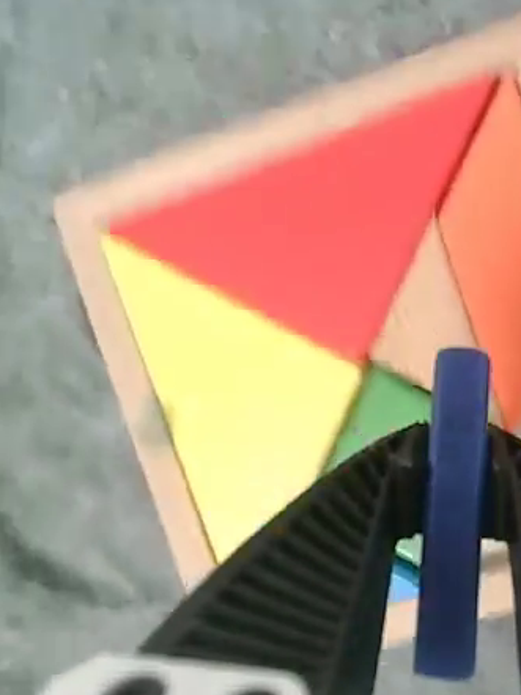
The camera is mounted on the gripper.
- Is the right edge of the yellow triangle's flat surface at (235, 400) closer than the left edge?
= yep
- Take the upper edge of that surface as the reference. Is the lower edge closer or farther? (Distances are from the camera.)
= farther
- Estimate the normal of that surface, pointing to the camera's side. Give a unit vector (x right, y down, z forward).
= [-0.47, 0.10, -0.88]
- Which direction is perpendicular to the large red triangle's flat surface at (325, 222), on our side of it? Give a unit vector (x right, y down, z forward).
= [-0.45, 0.06, -0.89]
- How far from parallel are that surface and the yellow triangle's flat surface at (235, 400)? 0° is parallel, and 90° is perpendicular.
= 3 degrees
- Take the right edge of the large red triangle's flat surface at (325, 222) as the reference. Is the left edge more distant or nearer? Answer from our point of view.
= more distant
